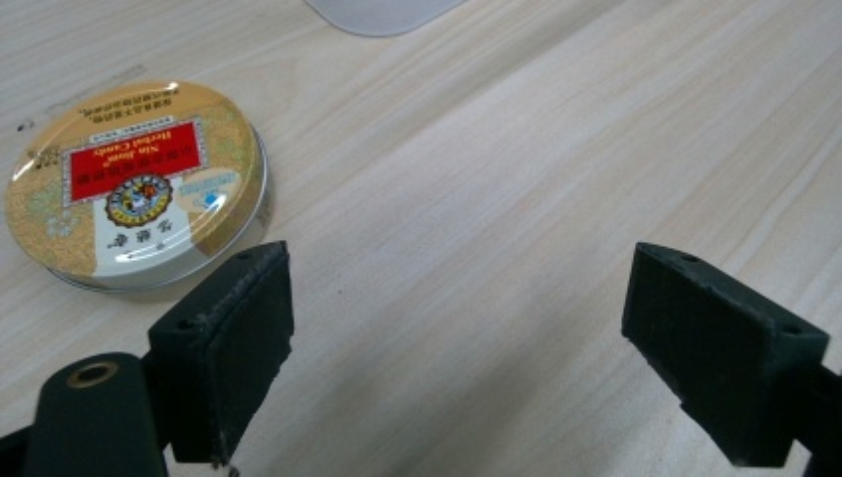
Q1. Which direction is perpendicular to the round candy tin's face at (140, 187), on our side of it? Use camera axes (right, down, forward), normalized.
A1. [0.02, -0.44, -0.90]

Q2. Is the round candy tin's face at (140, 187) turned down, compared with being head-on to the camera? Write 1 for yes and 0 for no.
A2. 0

